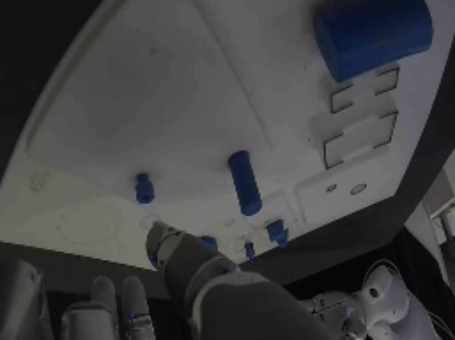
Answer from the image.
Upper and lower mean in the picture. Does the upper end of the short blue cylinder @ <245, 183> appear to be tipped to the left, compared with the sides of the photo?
Yes

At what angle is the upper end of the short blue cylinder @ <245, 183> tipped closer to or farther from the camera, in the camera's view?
Farther by 24 deg

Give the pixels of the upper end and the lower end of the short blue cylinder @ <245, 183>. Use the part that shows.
<236, 152> and <253, 214>

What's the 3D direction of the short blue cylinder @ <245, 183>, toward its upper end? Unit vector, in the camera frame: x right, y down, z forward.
[-0.28, -0.84, 0.46]

